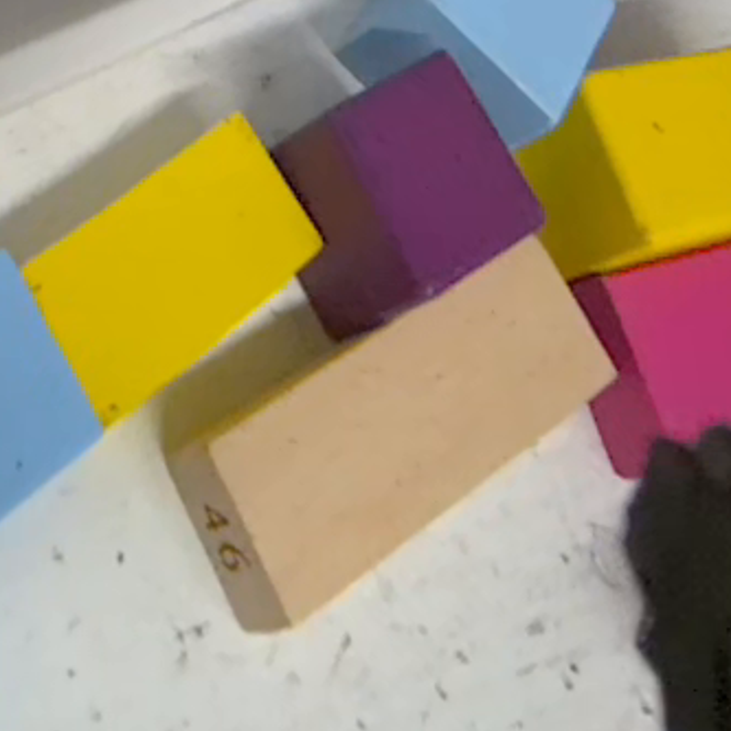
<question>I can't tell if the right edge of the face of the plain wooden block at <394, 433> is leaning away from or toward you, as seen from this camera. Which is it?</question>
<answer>away</answer>
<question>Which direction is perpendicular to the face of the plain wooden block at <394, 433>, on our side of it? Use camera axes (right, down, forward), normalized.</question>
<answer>x=0.55, y=-0.17, z=-0.82</answer>
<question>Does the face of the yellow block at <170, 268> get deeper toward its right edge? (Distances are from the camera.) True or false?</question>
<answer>true</answer>
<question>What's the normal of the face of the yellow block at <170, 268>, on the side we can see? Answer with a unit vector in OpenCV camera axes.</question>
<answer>x=0.54, y=-0.18, z=-0.82</answer>
